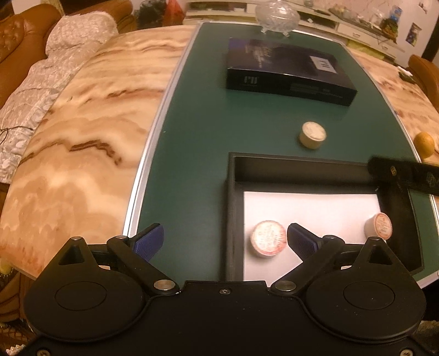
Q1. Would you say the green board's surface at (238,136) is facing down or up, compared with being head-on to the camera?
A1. Up.

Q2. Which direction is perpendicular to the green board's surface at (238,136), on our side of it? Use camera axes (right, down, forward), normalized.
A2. (0.01, -0.49, -0.87)

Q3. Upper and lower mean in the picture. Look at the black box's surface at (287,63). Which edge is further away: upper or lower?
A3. Upper.

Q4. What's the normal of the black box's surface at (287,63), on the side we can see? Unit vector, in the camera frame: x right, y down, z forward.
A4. (0.01, -0.48, -0.88)

